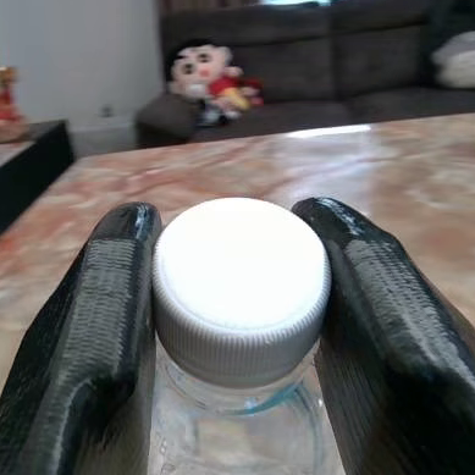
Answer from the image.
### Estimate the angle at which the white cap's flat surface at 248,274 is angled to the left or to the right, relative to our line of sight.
0°

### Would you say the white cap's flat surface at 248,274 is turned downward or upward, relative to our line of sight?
up

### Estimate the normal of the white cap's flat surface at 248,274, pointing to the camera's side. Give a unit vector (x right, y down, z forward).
(-0.01, -0.67, -0.75)

